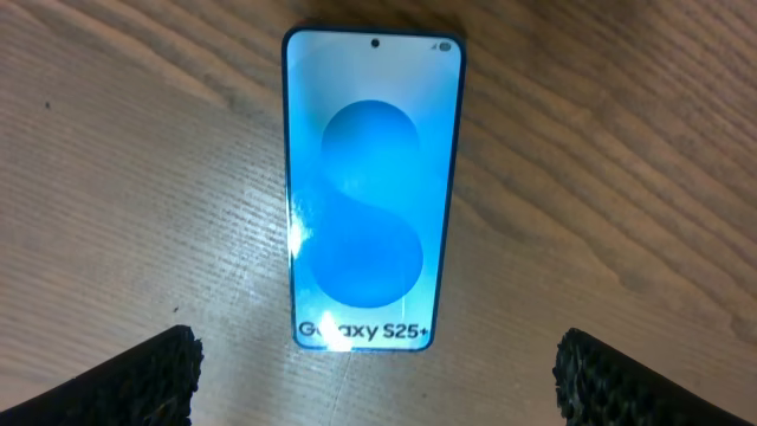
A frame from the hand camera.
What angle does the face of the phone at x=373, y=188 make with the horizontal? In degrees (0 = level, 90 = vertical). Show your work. Normal (right, down, forward): x=0.03, y=0.35, z=-0.94
Up: x=0.04, y=0.34, z=-0.94
Result: 1°
